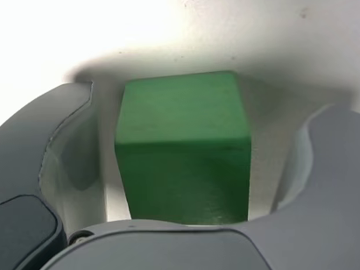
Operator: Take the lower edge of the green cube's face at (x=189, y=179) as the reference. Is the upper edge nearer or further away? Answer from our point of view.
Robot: nearer
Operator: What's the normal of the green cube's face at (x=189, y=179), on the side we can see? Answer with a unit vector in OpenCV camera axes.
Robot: [0.01, 0.57, -0.82]
